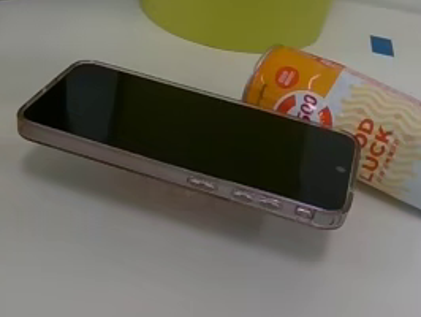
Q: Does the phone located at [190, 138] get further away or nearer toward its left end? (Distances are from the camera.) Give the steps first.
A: Ends: left [25, 85]; right [354, 191]
Axis, right to left (right, down, forward): x=-0.93, y=-0.31, z=0.18
Result: Further away
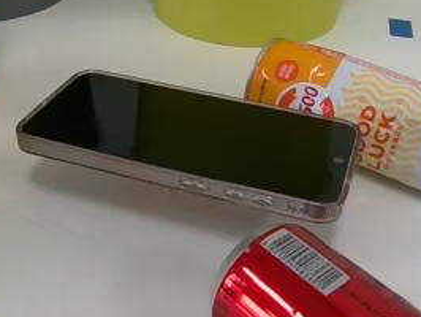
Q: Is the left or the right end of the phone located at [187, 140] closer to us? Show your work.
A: Ends: right [350, 179]; left [23, 101]
Axis, left to right (right, down, forward): x=0.94, y=0.23, z=-0.25
Result: Right
